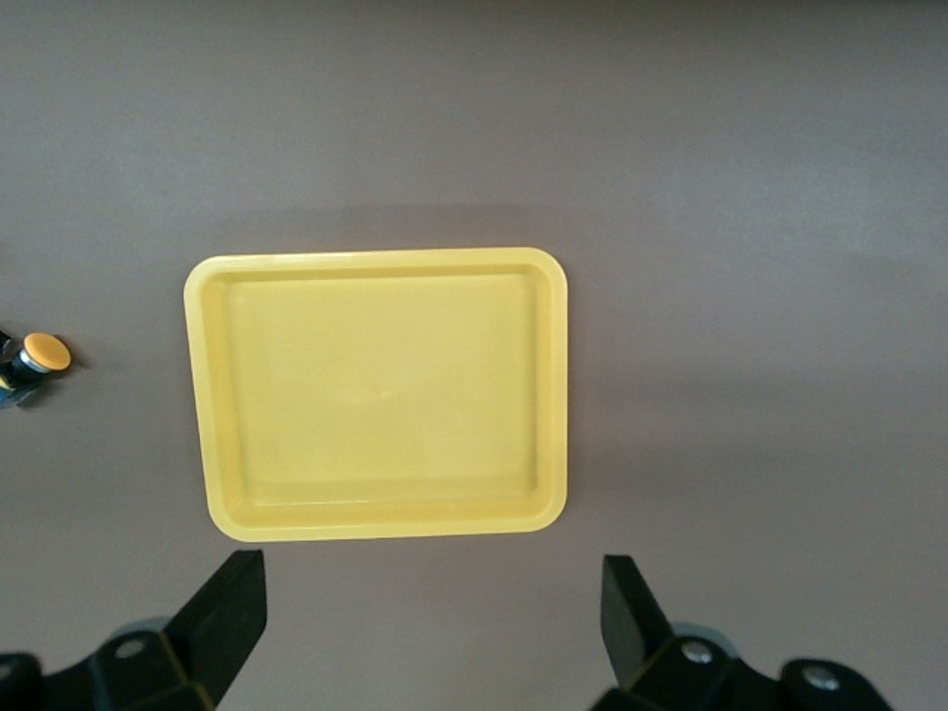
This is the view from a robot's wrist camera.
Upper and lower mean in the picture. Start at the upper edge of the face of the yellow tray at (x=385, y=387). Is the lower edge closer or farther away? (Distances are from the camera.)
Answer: Farther away
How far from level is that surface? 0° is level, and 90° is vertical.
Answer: 0°
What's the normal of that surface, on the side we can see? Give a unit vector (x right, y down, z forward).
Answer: (0.03, 0.17, -0.98)
